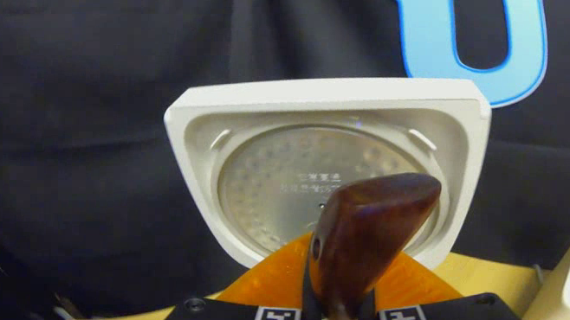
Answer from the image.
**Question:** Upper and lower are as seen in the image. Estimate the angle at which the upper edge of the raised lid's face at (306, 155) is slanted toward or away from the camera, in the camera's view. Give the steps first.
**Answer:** Normal (right, down, forward): [-0.22, 0.56, -0.80]
Result: Toward the camera by 34 degrees

